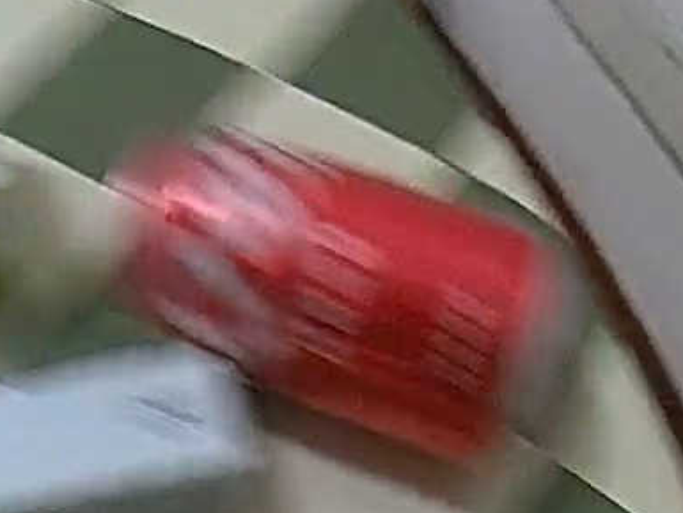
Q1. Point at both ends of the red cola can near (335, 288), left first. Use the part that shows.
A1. (104, 197) and (558, 390)

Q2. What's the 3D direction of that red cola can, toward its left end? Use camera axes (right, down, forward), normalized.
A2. x=-0.93, y=-0.36, z=0.07

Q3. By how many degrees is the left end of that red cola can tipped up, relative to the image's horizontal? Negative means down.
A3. 23

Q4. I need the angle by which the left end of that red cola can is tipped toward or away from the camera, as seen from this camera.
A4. 4° away from the camera

